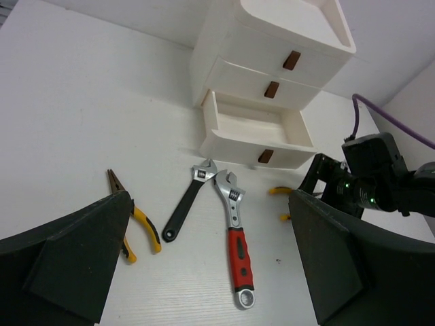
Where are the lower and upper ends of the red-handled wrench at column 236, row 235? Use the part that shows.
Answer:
column 246, row 308 and column 227, row 169
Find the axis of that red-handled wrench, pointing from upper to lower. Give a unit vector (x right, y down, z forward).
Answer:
[0.09, 0.83, -0.55]
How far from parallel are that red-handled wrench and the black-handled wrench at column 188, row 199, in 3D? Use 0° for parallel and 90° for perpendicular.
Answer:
28 degrees
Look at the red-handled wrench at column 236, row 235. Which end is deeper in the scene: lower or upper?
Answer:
Upper
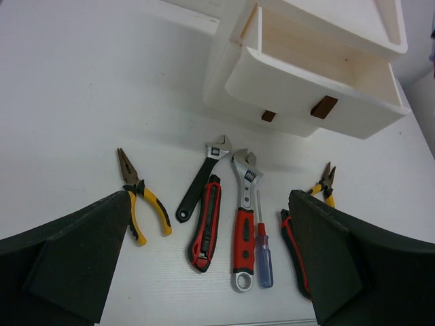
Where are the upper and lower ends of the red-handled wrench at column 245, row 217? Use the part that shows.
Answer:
column 248, row 149 and column 241, row 291
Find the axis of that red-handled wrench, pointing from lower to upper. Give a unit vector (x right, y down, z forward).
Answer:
[0.10, -0.85, 0.52]
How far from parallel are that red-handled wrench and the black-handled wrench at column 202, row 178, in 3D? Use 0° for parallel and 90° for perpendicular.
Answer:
18 degrees
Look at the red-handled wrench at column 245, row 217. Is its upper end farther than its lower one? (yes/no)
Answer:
Yes
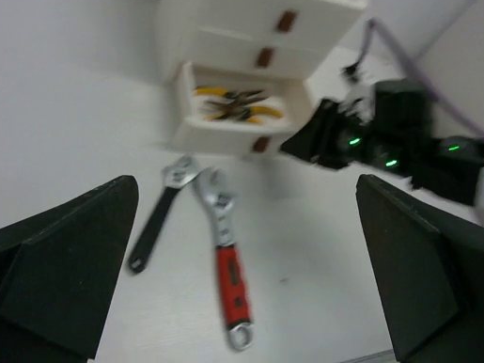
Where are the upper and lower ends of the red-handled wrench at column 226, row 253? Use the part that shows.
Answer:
column 211, row 167 and column 243, row 350
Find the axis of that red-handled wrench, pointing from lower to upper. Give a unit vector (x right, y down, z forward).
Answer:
[-0.19, -0.88, 0.43]
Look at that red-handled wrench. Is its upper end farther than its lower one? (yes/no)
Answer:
Yes
